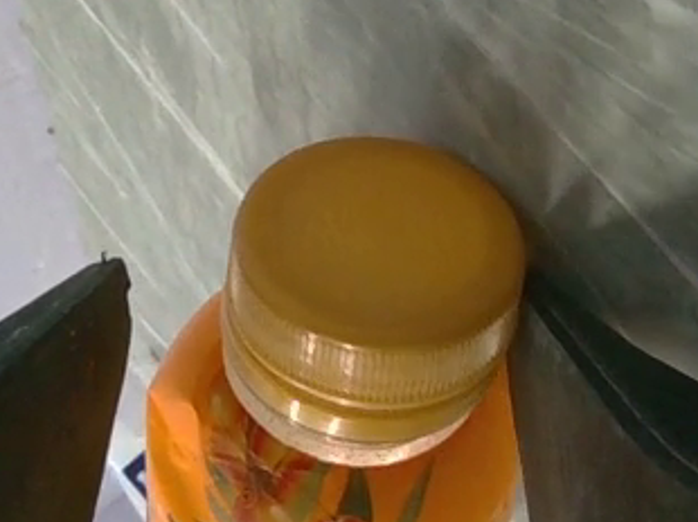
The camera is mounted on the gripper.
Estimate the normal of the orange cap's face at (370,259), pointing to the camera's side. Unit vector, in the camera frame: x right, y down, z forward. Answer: x=0.05, y=-0.52, z=-0.85
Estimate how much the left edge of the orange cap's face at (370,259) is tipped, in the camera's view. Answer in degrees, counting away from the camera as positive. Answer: -5
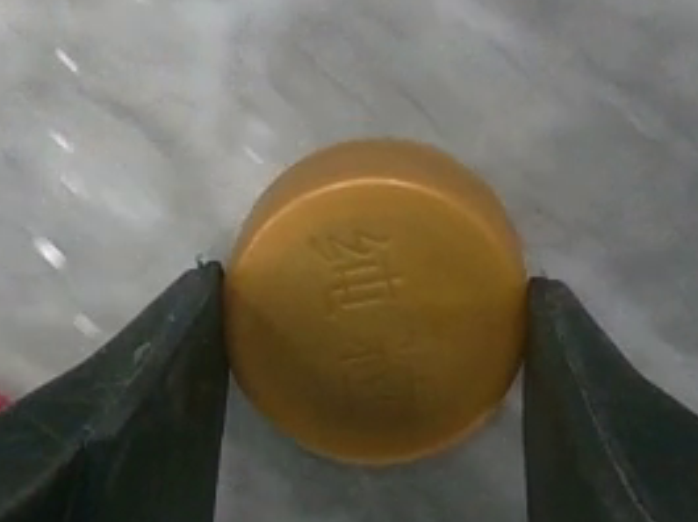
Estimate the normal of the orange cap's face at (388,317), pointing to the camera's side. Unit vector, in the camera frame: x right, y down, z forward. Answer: x=-0.07, y=0.28, z=-0.96
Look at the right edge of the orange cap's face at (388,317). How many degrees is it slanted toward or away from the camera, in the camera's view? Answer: Toward the camera by 2 degrees
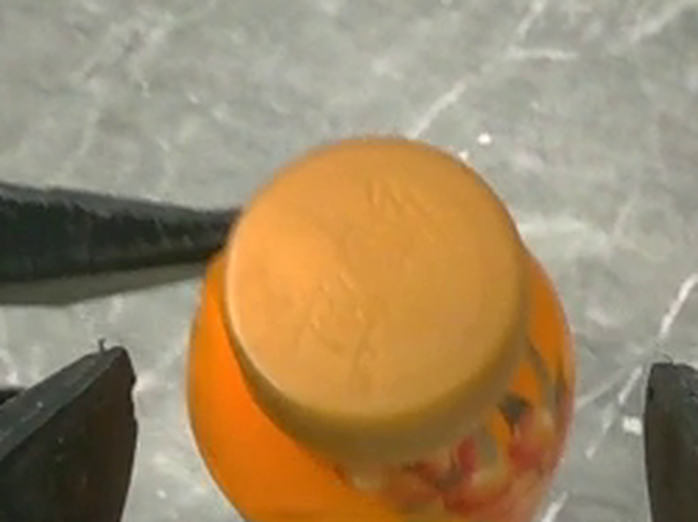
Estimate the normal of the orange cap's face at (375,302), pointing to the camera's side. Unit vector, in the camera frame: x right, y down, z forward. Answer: x=-0.13, y=-0.24, z=-0.96
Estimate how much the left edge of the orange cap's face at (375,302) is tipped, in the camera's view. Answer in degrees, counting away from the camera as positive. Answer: 6
